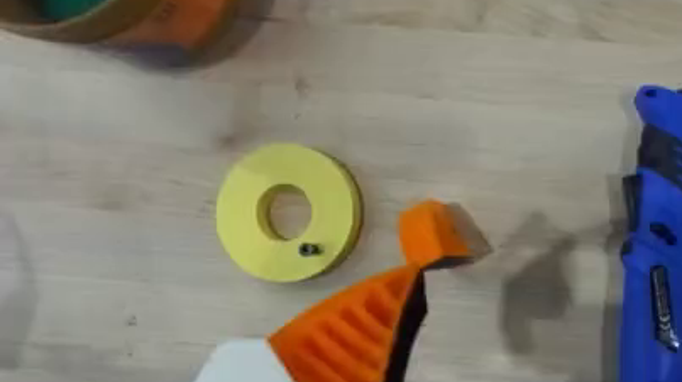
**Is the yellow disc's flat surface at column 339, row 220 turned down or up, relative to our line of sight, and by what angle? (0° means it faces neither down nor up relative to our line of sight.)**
2 deg up.

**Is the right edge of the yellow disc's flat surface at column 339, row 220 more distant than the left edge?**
No.

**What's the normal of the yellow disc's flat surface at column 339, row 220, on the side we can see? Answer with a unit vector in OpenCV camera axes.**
x=-0.36, y=-0.08, z=-0.93

